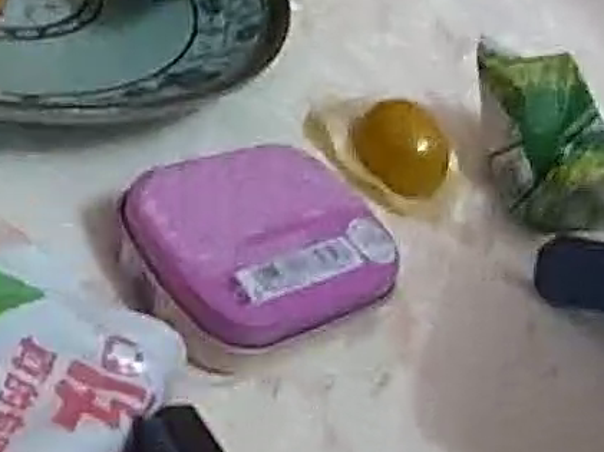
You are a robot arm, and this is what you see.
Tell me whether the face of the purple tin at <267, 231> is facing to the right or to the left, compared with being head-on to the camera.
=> To the right.
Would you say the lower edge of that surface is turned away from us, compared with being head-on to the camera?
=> Nope.
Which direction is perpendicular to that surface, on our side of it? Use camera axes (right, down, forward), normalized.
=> (0.36, -0.72, -0.60)
